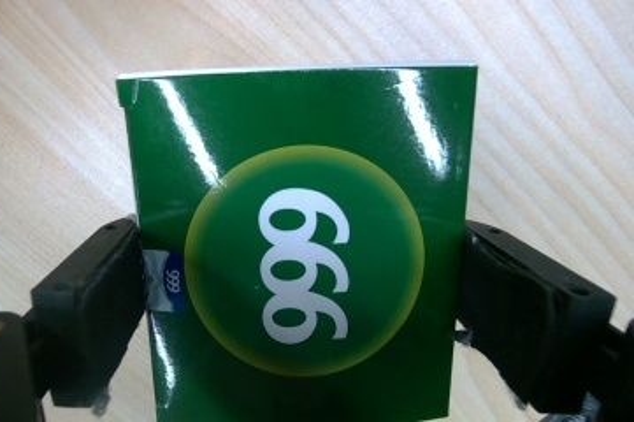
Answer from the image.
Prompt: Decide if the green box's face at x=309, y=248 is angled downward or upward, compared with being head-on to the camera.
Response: down

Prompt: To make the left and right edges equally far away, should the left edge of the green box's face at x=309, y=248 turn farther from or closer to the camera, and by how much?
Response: turn it 6 deg farther from the camera

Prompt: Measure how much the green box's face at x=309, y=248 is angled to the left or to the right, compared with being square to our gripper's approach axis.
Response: 2 deg left

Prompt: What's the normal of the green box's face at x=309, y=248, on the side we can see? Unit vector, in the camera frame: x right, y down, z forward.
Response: x=0.12, y=0.20, z=-0.97

